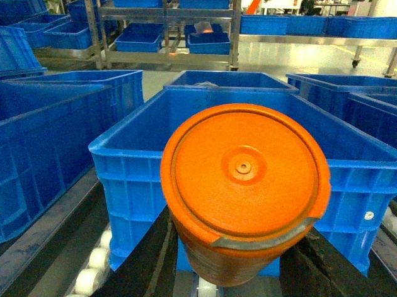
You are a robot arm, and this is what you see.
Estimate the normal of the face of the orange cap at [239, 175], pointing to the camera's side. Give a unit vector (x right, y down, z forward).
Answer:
(-0.03, -0.38, -0.93)
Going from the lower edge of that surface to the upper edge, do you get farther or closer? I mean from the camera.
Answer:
Farther
